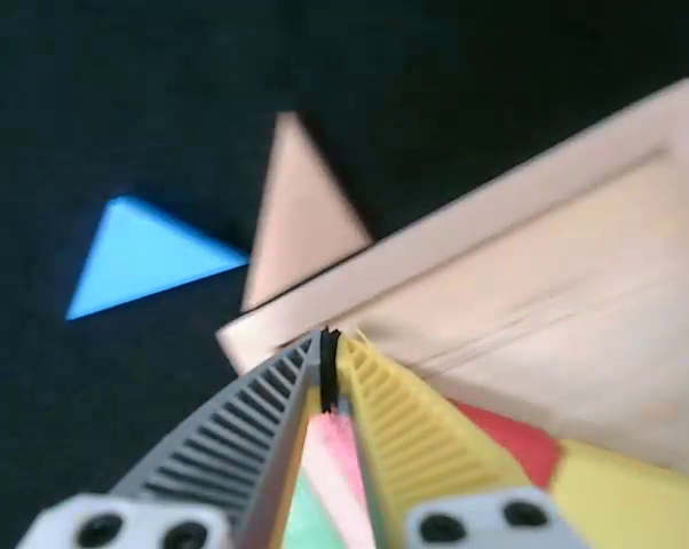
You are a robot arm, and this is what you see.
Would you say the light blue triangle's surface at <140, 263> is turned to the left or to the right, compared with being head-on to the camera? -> left
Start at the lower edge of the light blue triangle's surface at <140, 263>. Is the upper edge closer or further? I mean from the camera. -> closer
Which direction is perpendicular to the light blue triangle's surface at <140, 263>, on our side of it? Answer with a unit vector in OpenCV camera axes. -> x=-0.14, y=0.21, z=-0.97
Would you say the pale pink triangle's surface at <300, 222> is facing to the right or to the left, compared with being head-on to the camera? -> left
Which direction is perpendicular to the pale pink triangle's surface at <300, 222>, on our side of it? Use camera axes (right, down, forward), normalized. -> x=-0.15, y=0.21, z=-0.97
